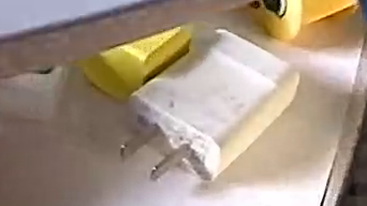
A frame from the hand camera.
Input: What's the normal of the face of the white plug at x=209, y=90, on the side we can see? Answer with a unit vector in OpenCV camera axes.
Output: [0.10, -0.65, -0.76]
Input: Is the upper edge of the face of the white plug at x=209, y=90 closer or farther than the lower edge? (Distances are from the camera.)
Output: farther
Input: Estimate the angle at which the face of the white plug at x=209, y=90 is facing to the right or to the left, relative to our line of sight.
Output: 9° to the right
